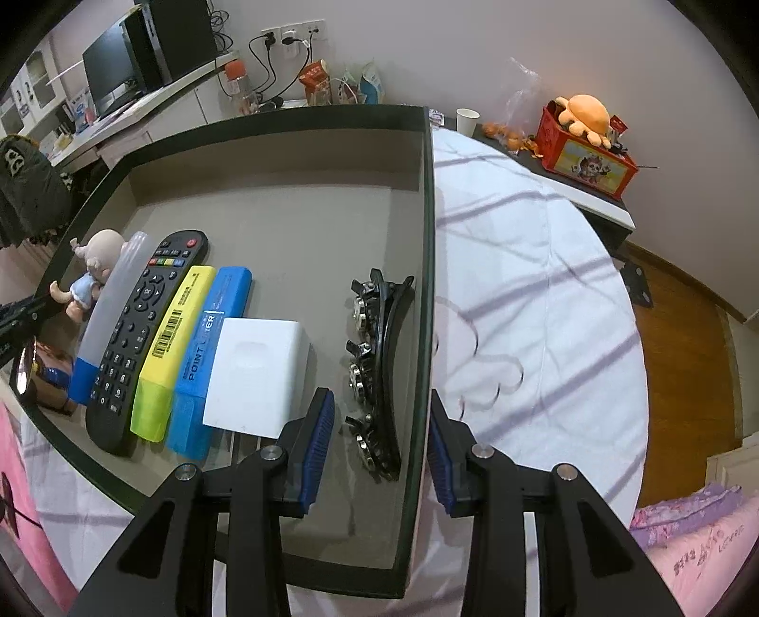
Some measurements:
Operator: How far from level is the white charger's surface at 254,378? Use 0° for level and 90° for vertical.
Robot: 1°
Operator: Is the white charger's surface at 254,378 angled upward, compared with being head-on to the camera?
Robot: yes
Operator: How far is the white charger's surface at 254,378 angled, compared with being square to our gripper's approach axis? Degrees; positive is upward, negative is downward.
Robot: 41
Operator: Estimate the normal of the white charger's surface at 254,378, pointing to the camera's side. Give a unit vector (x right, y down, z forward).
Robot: [0.01, -0.49, -0.87]
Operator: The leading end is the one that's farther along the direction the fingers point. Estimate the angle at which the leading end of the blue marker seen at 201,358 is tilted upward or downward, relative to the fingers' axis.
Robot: up by 48°
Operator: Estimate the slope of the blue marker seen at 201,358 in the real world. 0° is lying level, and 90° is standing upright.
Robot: 2°
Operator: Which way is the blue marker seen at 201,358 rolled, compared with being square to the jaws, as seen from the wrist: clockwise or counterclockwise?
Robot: CW
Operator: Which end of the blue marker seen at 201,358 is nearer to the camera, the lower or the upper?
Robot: lower
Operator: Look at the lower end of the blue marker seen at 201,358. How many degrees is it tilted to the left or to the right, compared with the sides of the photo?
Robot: left by 17°
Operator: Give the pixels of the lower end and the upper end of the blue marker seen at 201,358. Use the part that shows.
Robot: 178,455 and 237,264
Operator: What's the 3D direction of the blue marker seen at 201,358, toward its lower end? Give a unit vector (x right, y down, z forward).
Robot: [-0.10, 0.86, -0.51]
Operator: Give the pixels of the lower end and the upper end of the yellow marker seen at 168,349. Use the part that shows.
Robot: 143,438 and 204,263
